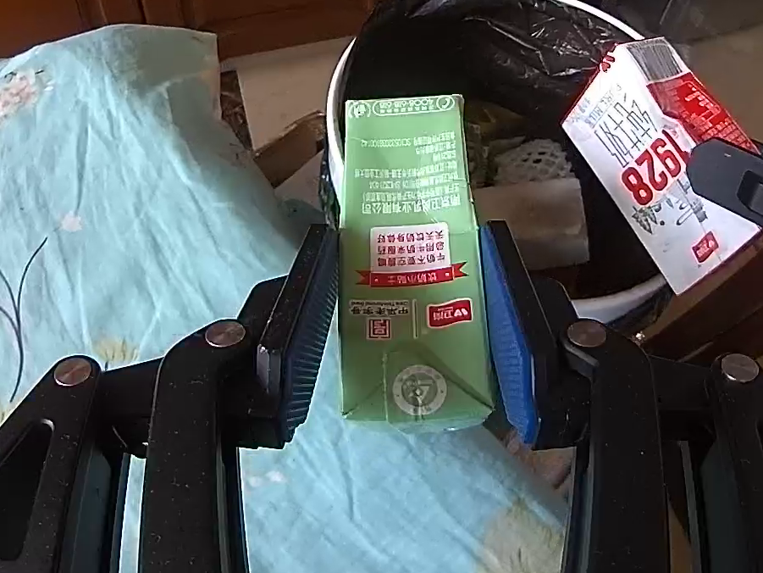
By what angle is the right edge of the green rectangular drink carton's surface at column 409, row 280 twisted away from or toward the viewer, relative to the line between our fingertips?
7° toward.

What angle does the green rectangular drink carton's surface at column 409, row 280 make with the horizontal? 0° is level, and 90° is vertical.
13°.

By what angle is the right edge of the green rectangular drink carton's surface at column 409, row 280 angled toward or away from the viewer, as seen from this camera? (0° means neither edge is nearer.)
5° toward.

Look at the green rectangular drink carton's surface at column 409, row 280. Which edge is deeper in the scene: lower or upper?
Upper.

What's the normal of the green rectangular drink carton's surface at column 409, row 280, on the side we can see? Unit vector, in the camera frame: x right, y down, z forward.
[-0.14, -0.26, -0.96]

